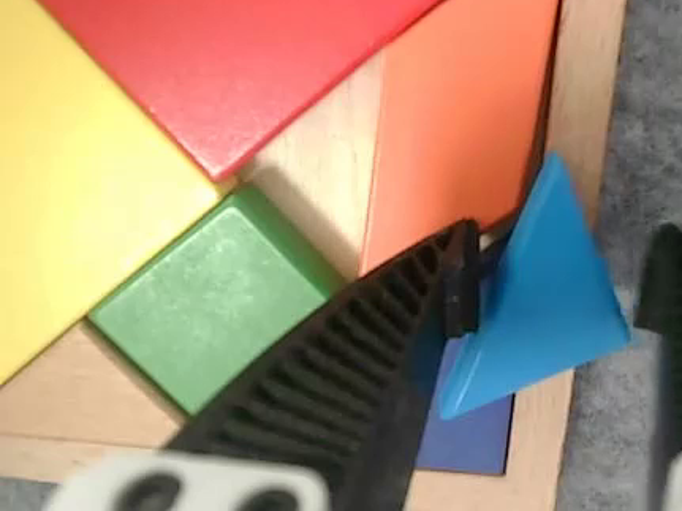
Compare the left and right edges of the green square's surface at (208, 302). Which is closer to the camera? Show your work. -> Normal (right, down, forward): (-0.24, 0.37, -0.90)
Result: The right edge
